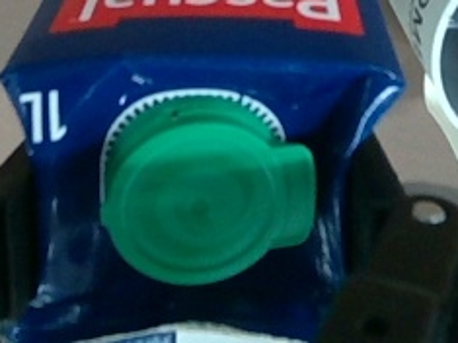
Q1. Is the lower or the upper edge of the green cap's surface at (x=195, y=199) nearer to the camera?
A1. upper

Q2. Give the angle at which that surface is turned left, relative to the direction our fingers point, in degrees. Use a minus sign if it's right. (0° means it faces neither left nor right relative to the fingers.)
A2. -3

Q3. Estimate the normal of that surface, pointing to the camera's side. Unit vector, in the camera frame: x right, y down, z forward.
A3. [0.02, 0.41, -0.91]

